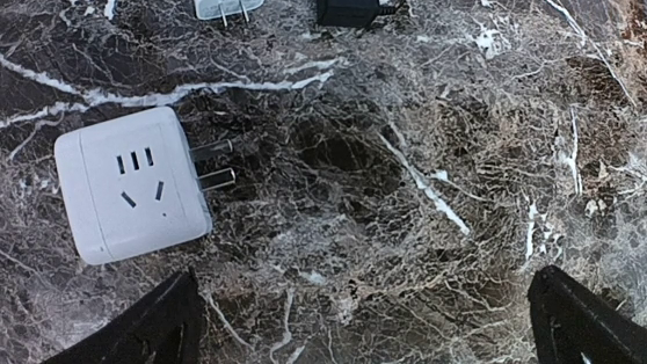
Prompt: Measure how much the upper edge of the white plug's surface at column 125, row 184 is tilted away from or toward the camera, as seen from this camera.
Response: 5 degrees away from the camera.

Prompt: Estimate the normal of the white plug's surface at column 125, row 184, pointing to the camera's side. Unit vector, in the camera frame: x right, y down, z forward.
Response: (0.23, -0.10, -0.97)

